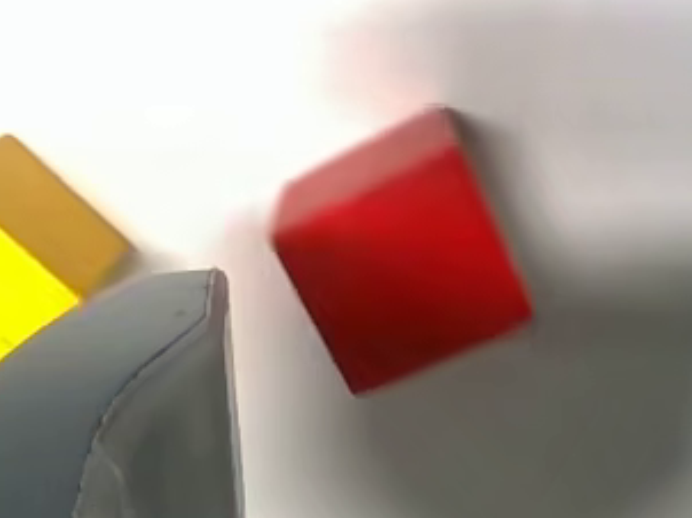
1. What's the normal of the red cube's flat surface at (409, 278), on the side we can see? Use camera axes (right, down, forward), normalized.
x=0.01, y=0.26, z=-0.97
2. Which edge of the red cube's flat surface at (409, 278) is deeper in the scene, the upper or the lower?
the lower edge
